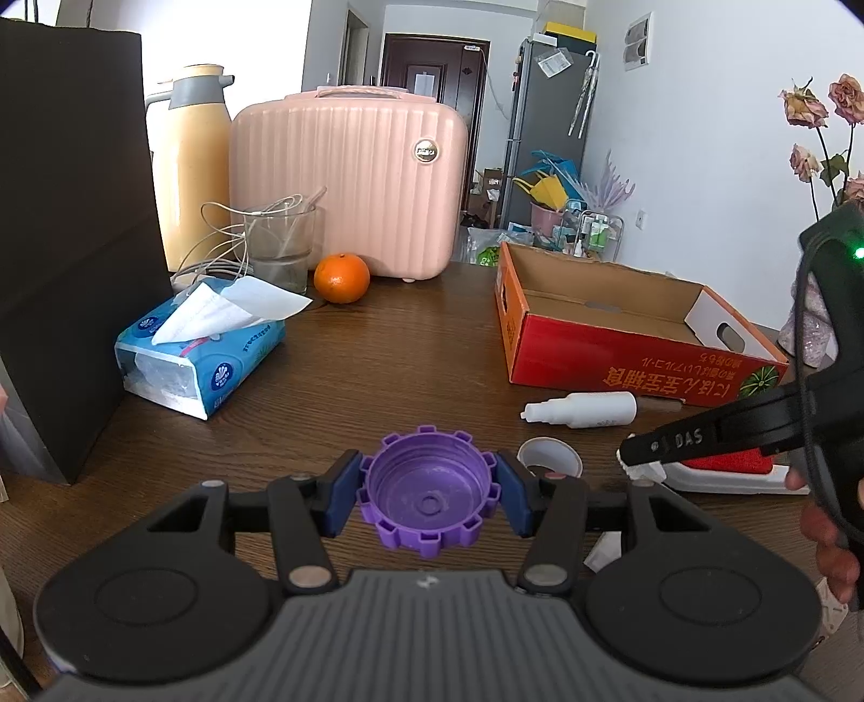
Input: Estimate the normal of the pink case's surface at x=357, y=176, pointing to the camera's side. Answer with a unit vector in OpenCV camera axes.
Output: (-0.02, 0.53, -0.85)
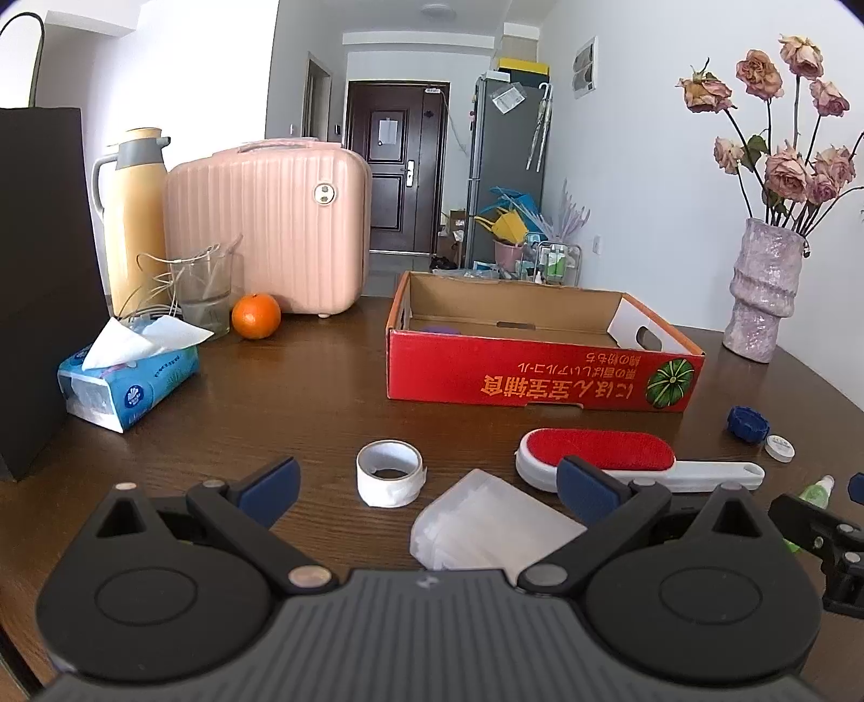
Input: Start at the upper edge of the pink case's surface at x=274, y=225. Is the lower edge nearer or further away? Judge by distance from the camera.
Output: further away
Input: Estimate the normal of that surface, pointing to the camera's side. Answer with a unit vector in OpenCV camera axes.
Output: (0.05, 0.43, -0.90)
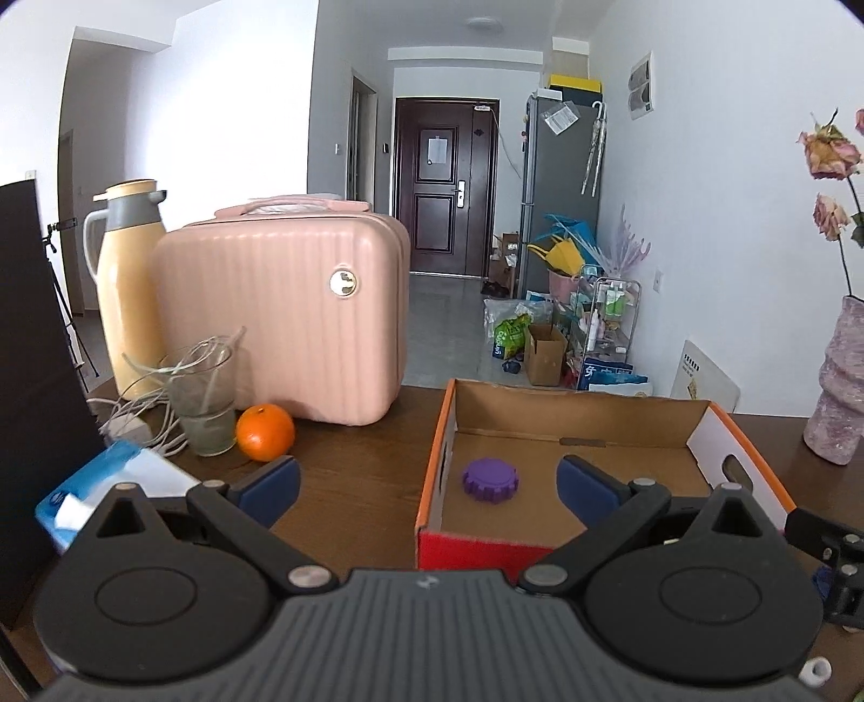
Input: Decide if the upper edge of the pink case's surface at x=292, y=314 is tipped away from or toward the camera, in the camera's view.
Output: toward
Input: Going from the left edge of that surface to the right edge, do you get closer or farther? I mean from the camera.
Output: closer
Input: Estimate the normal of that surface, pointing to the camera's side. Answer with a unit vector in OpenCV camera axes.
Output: (-0.08, 0.40, -0.91)
